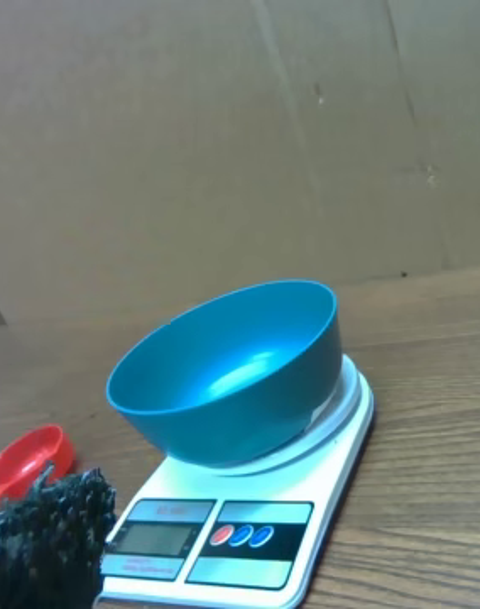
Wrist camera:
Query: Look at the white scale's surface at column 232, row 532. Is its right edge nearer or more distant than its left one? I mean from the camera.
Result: Nearer
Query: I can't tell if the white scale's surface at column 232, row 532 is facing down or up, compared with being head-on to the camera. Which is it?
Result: Up
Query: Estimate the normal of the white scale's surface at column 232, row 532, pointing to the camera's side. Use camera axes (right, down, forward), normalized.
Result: x=-0.41, y=-0.81, z=-0.43
